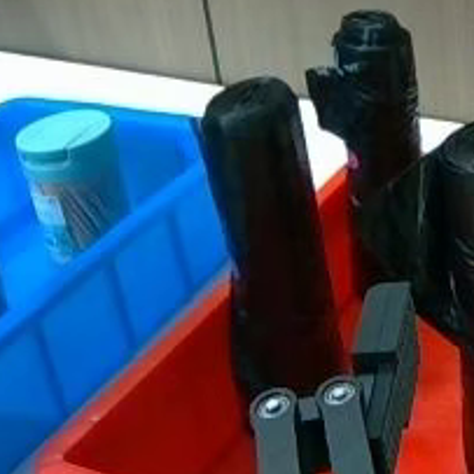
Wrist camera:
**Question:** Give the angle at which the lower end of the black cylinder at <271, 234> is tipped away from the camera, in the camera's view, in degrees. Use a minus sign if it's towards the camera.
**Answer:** 31

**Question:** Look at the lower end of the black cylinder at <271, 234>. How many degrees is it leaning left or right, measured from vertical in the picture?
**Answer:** right by 8 degrees

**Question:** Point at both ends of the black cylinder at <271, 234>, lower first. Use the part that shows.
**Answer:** <295, 396> and <249, 80>

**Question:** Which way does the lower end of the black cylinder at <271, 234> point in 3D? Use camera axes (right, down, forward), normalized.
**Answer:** (0.16, 0.85, 0.50)

